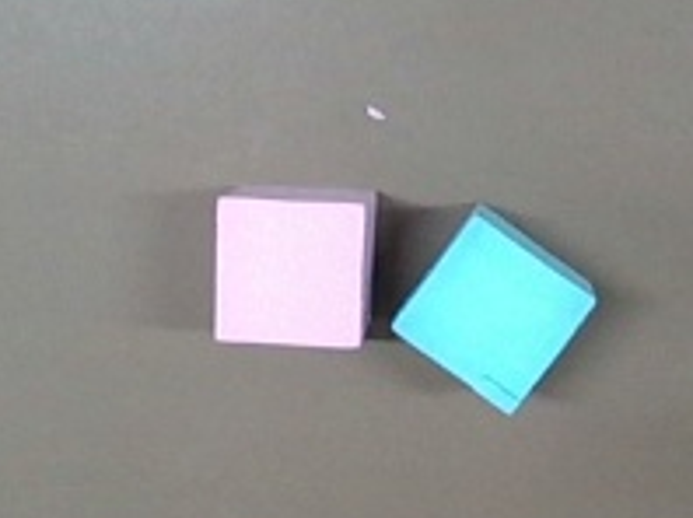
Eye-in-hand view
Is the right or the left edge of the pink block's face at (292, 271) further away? Left
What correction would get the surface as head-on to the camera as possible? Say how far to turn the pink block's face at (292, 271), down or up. Turn it 9° up
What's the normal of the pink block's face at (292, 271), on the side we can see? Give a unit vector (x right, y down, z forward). x=-0.10, y=0.14, z=-0.98
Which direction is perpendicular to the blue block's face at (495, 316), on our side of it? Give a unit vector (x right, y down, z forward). x=-0.10, y=0.14, z=-0.99
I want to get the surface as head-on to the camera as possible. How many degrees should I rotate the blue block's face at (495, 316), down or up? Turn it 10° up
